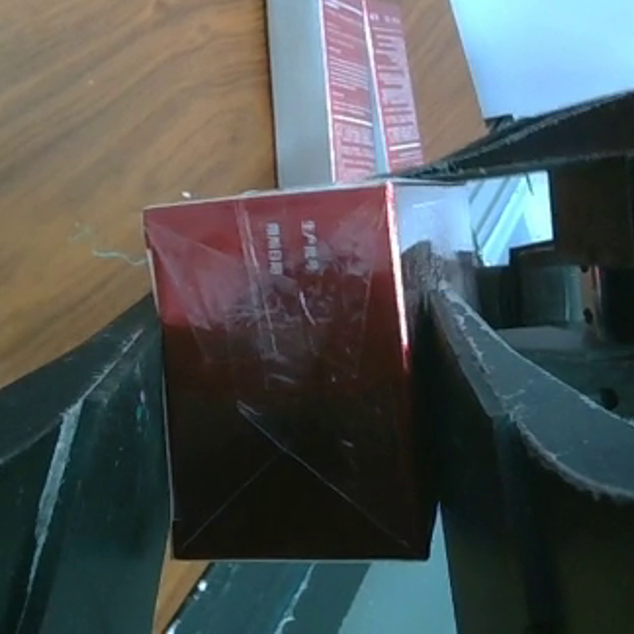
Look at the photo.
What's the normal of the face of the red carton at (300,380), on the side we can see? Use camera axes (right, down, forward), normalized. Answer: x=-0.17, y=0.12, z=-0.98
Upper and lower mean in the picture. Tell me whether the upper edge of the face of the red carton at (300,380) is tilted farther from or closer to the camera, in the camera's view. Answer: Closer
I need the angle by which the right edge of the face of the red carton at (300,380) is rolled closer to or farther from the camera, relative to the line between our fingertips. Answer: Closer by 8°
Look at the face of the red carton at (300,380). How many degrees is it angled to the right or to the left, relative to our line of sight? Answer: Left by 11°
